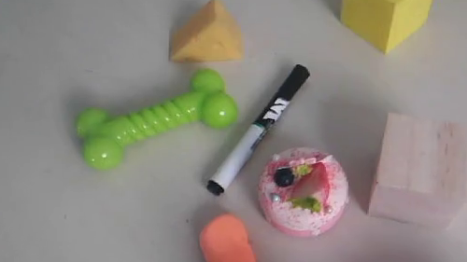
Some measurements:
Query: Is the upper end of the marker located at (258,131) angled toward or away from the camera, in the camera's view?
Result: Away
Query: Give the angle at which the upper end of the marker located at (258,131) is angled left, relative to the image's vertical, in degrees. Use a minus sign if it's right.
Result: -37
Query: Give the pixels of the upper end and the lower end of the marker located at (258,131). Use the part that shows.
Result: (305,67) and (211,192)
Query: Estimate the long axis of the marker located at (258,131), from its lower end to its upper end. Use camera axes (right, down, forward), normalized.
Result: [0.56, -0.73, 0.39]
